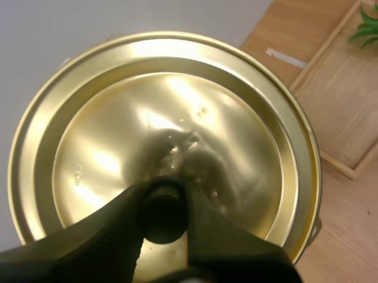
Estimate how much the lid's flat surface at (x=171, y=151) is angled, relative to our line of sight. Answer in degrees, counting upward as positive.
-7
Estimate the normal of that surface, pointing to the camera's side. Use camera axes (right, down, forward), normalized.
[-0.01, 0.08, -1.00]
